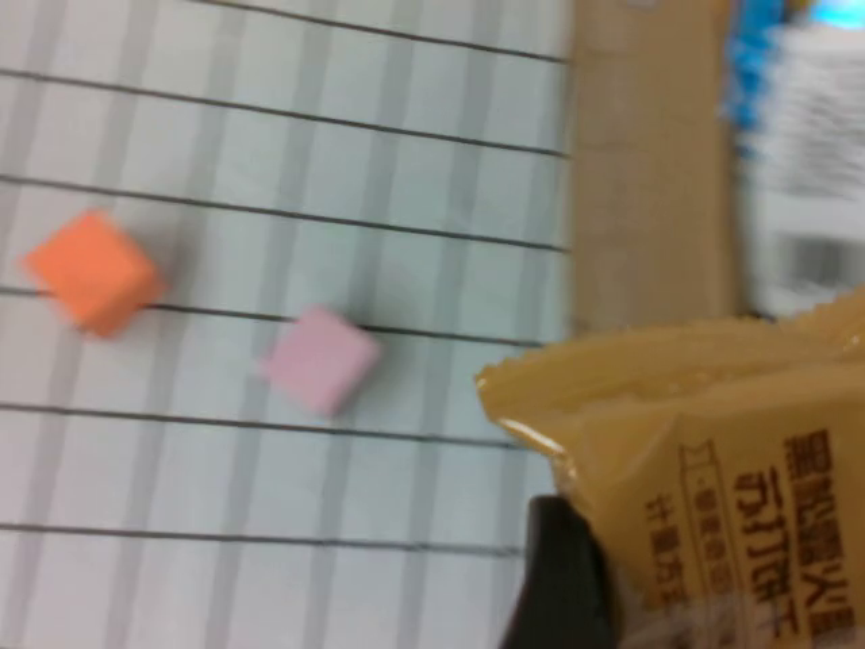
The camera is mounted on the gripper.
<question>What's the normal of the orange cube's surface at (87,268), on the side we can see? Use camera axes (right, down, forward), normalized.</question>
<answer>x=0.12, y=-0.19, z=-0.97</answer>
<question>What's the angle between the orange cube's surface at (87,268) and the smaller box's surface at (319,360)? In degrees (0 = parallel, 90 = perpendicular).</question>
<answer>2 degrees.</answer>
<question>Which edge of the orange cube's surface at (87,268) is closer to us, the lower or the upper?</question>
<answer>Lower.</answer>
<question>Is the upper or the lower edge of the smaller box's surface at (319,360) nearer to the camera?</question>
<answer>Lower.</answer>
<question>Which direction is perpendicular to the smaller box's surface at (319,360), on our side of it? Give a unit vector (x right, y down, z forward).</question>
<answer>x=0.14, y=-0.21, z=-0.97</answer>
